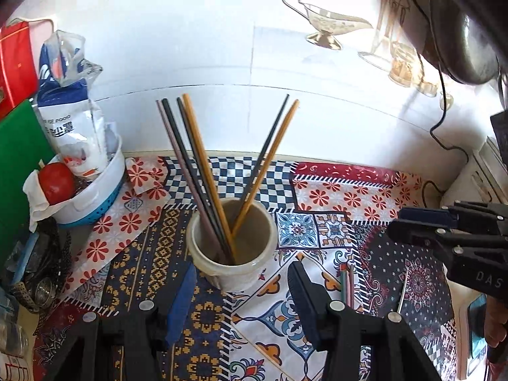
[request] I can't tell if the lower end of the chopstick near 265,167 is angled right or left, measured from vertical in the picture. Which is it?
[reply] Left
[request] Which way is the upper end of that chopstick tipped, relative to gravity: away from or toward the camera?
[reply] Away from the camera
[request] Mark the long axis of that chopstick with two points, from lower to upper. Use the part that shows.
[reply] 232,235 and 297,99
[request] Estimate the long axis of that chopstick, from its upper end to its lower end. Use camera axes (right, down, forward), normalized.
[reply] (-0.42, 0.88, 0.21)
